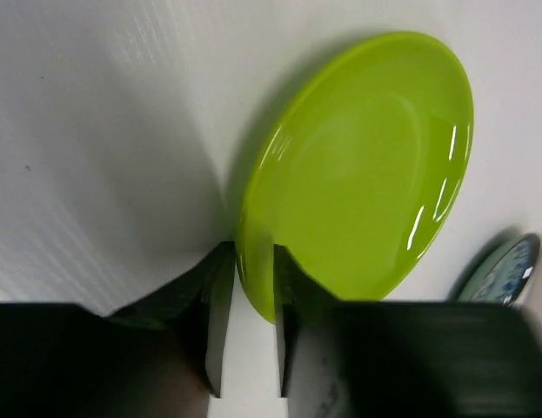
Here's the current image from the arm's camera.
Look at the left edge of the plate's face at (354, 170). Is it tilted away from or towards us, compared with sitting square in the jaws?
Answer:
towards us
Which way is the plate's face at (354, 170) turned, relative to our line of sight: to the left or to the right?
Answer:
to the right
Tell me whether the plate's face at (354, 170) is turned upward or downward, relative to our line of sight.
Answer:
downward
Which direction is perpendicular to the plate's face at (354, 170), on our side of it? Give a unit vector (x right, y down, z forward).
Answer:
(0.52, 0.42, -0.74)
